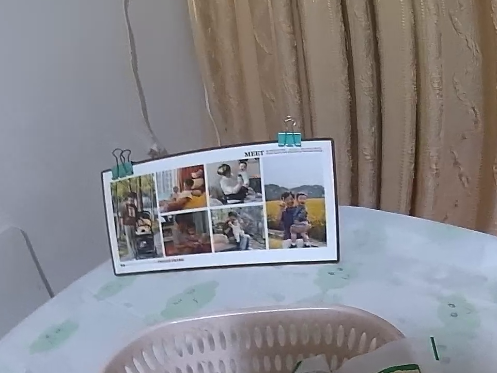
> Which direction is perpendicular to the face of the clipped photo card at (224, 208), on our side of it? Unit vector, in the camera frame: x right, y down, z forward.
(-0.17, -0.03, -0.99)
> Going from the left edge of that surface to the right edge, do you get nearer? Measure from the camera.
yep
